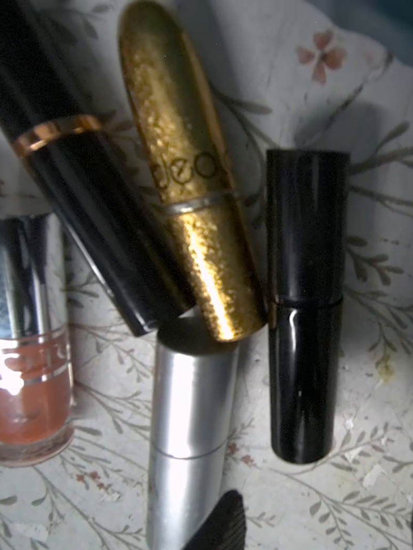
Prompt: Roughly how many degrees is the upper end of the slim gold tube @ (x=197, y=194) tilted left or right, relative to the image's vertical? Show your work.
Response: Ends: upper (x=140, y=0); lower (x=241, y=339)
Result: Left by 17 degrees.

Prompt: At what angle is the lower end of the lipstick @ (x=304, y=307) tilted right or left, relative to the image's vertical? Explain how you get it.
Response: Ends: lower (x=299, y=463); upper (x=308, y=150)
Result: Left by 1 degree.

